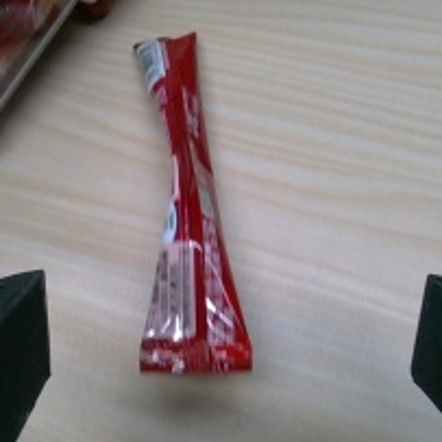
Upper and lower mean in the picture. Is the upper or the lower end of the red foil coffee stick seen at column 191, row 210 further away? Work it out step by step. Ends: lower column 206, row 373; upper column 174, row 35
Axis, upper to lower (right, down, forward): (0.11, 0.79, -0.60)
Result: Upper.
